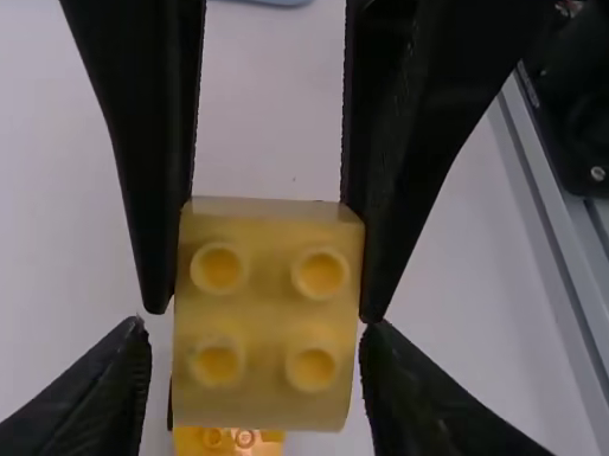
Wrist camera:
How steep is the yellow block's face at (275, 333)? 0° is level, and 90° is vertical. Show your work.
Normal (right, down, forward): (0.11, 0.28, -0.95)
Up: (0.23, -0.44, -0.87)
Result: 43°

